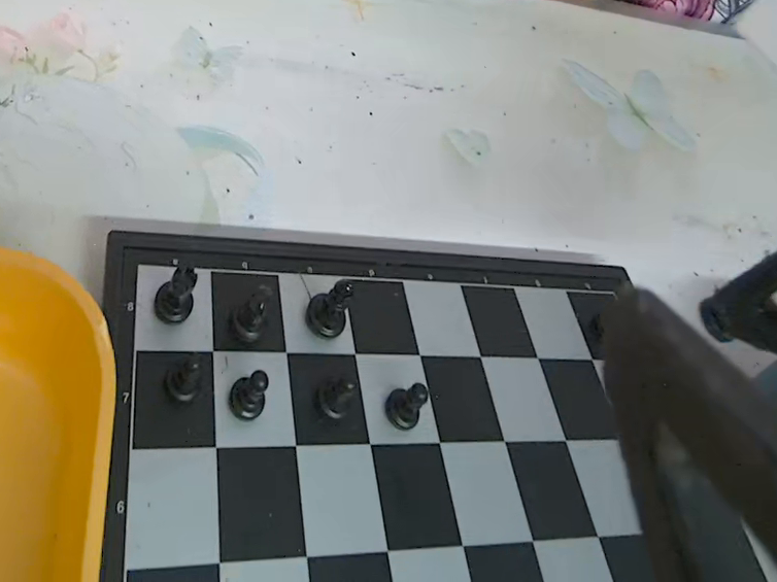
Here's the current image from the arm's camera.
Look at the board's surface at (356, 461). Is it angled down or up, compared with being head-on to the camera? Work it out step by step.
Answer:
Normal (right, down, forward): (0.42, -0.44, -0.79)
Result: Up.
